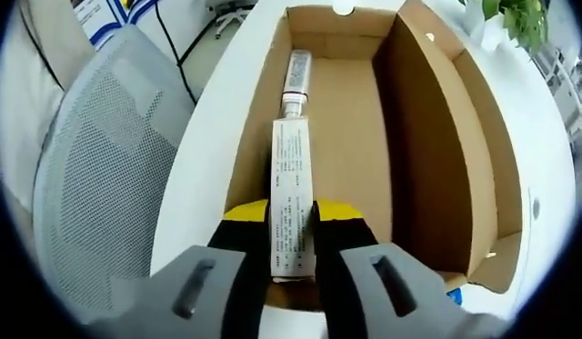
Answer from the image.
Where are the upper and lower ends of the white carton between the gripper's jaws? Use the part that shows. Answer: 289,117 and 291,281
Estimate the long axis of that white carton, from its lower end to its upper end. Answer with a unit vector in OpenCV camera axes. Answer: [-0.01, -0.93, 0.36]
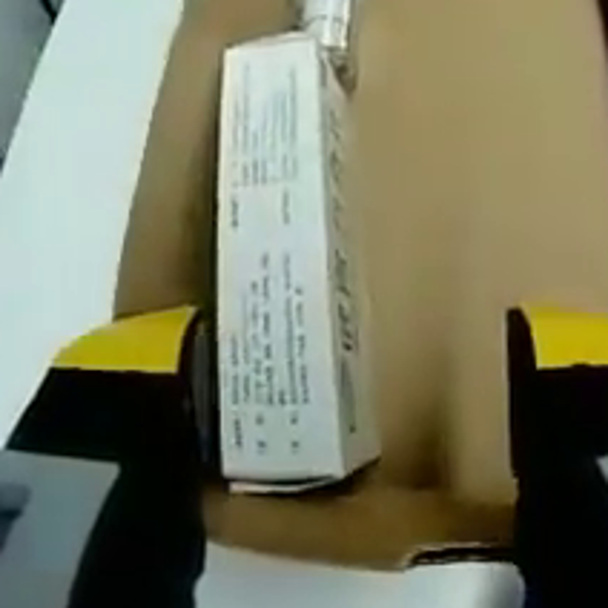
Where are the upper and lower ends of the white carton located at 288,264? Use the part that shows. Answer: 276,36 and 308,488
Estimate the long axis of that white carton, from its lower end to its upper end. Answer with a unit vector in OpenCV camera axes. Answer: [-0.07, -0.99, 0.15]
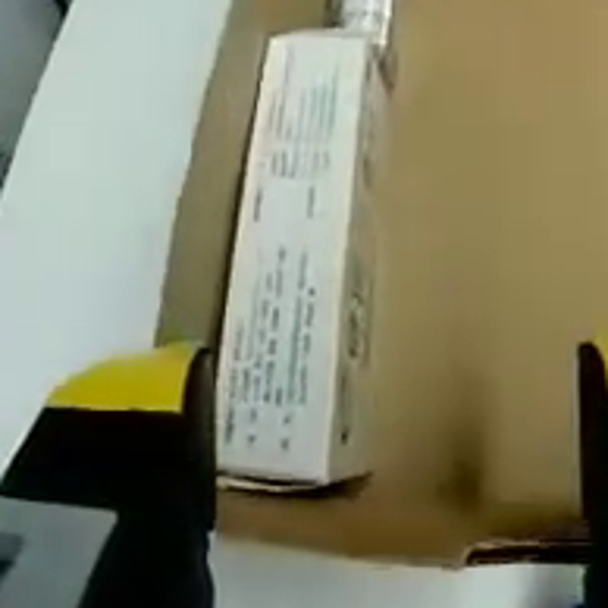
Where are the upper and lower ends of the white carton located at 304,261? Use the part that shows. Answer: 331,30 and 283,491
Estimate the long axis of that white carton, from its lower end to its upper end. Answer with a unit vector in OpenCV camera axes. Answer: [0.10, -0.98, 0.17]
